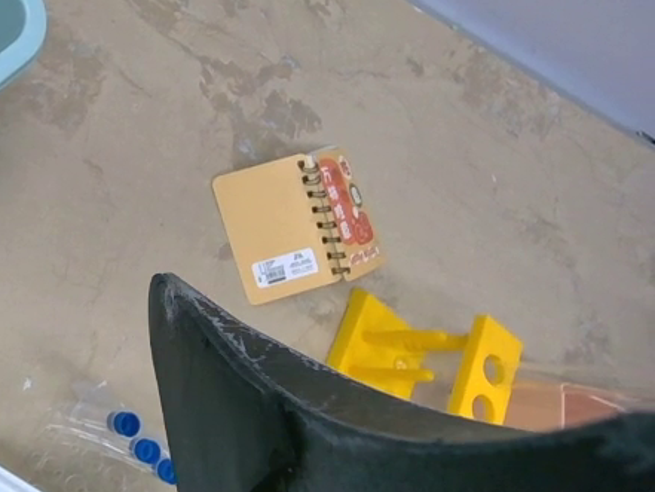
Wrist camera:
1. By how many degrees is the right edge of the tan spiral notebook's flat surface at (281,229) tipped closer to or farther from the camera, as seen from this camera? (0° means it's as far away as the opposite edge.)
19 deg farther from the camera
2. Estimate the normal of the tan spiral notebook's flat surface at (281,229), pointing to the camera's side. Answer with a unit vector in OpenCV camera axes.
x=0.39, y=-0.02, z=-0.92
